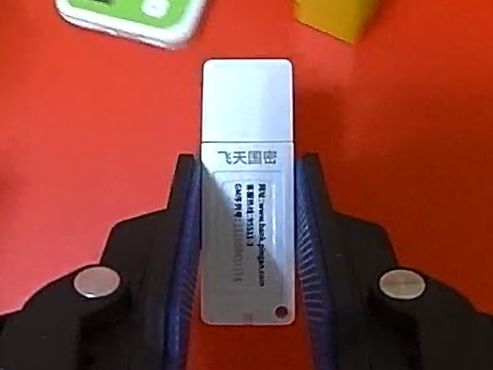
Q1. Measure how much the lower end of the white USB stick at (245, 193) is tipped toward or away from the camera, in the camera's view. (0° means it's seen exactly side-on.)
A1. toward by 2 degrees

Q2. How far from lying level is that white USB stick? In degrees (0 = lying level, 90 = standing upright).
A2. 9 degrees

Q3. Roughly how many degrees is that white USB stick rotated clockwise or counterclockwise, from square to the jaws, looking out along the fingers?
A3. counterclockwise by 2 degrees

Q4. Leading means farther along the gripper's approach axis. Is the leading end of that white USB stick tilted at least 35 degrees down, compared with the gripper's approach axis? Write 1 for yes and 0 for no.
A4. 0

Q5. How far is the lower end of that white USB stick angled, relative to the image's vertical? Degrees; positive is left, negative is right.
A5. -1

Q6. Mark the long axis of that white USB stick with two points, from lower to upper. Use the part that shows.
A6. (248, 327) and (242, 59)

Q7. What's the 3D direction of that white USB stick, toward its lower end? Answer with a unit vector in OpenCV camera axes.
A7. (0.03, 1.00, -0.05)

